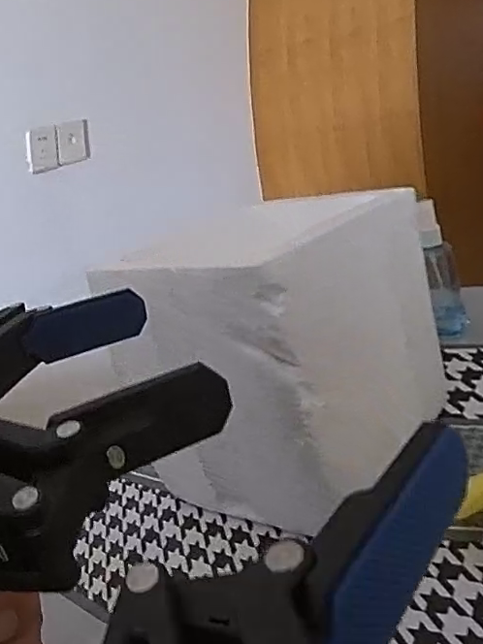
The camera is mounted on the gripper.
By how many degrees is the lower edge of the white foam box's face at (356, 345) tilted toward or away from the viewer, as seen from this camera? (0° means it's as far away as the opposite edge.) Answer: away by 2 deg
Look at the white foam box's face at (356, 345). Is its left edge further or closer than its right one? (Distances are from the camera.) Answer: closer
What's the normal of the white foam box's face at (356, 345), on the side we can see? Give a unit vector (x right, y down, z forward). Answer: (0.71, 0.01, -0.71)
